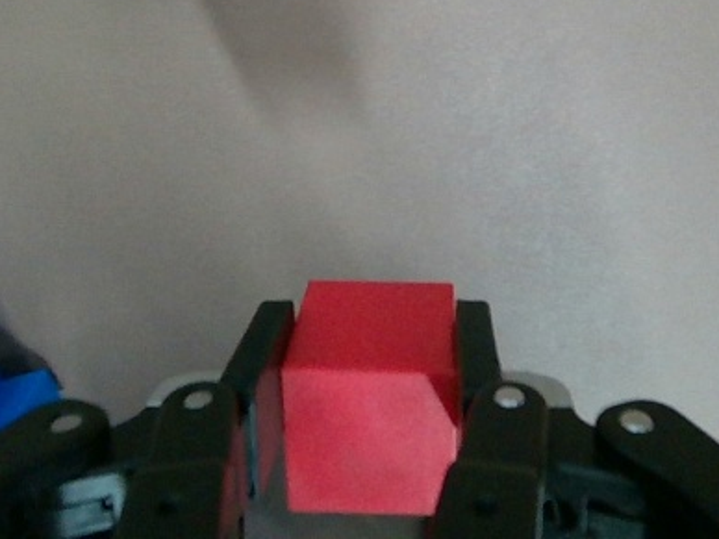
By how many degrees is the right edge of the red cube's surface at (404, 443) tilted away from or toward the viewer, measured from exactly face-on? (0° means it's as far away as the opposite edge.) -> 9° toward the viewer
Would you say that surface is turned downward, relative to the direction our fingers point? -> yes
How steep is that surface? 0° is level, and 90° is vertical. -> 11°
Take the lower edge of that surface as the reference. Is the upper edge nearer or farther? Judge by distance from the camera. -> nearer
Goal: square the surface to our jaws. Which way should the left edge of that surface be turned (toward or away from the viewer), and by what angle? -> turn it 6° toward the viewer
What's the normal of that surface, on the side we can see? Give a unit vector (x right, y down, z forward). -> x=-0.18, y=0.45, z=-0.88
